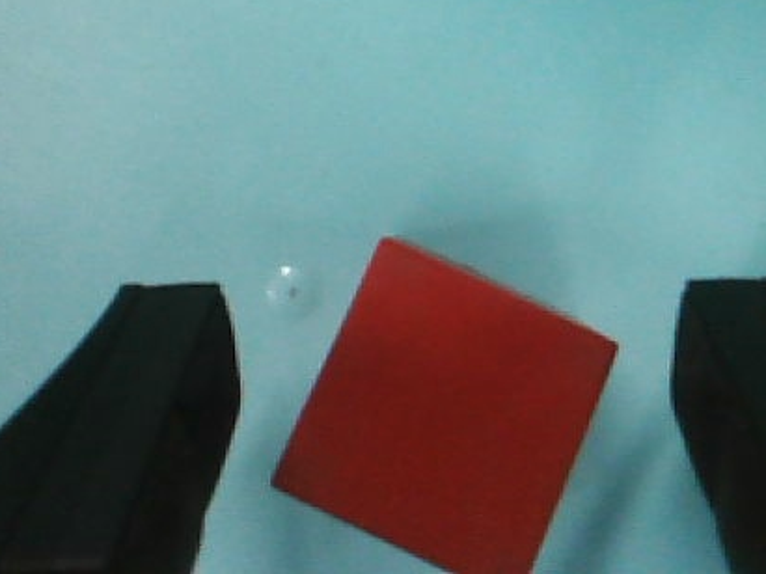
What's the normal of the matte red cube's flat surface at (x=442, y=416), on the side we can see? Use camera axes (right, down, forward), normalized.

x=-0.03, y=0.03, z=-1.00

